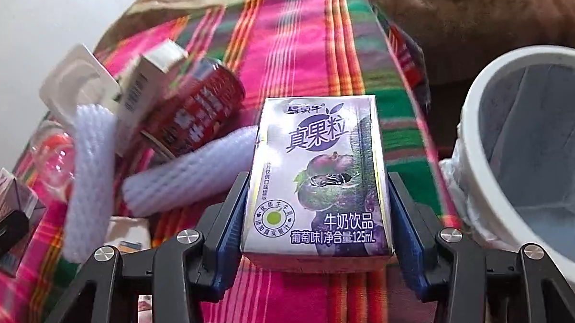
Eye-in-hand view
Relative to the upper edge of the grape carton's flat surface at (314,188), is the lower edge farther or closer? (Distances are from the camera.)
Closer
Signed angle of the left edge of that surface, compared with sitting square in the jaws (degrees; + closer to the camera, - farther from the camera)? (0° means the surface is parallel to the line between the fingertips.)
-4
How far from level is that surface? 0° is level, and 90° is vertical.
10 deg
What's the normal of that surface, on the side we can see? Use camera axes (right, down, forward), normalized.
x=-0.14, y=-0.51, z=-0.85
